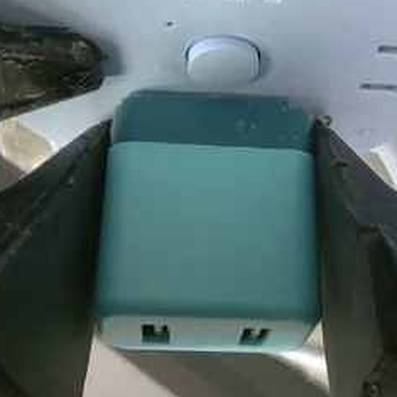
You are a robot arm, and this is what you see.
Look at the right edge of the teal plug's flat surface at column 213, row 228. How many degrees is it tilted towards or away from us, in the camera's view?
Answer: away by 1 degree
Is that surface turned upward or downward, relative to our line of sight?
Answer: up
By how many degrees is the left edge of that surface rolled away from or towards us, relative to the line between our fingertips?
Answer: towards by 3 degrees
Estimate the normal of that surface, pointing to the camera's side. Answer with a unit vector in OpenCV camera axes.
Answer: x=0.00, y=-0.34, z=-0.94
